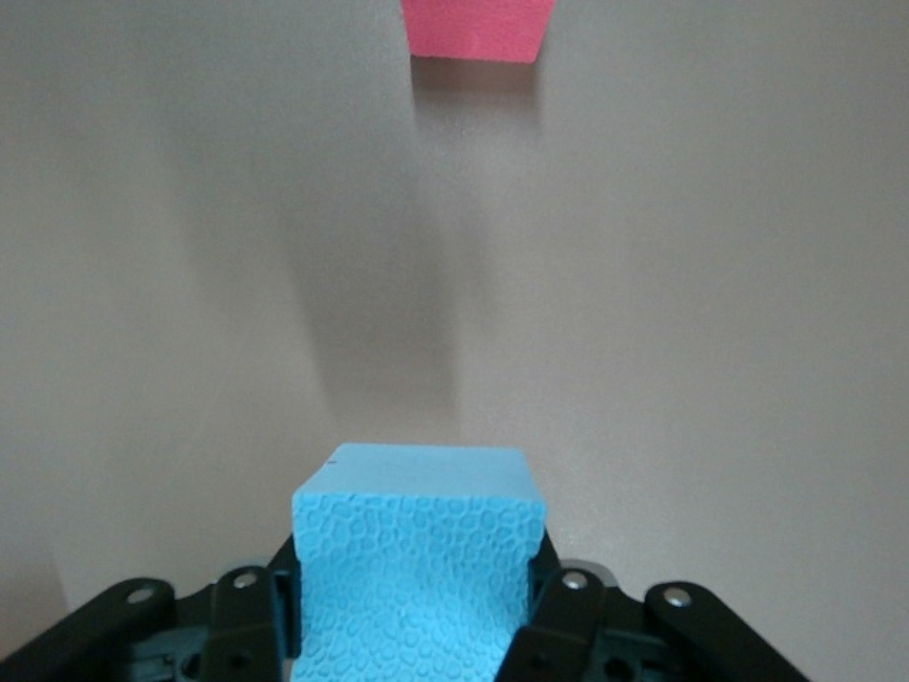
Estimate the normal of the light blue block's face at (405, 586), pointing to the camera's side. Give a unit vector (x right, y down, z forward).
[0.01, -0.01, -1.00]
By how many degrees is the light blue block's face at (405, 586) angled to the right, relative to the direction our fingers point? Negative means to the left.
1
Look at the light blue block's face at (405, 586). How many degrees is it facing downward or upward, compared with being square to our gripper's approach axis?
5 degrees up
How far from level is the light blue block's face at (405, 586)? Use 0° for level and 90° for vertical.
6 degrees
